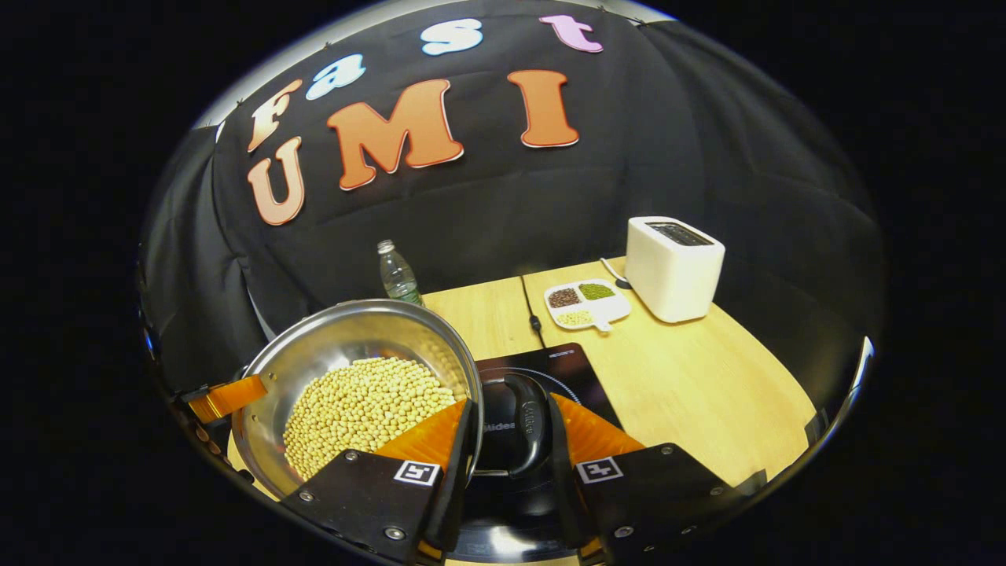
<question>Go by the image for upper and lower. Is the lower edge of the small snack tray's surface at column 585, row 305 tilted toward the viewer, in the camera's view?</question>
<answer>yes</answer>
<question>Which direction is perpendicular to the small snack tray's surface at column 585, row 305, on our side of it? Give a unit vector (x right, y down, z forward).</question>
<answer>[-0.24, -0.84, -0.48]</answer>
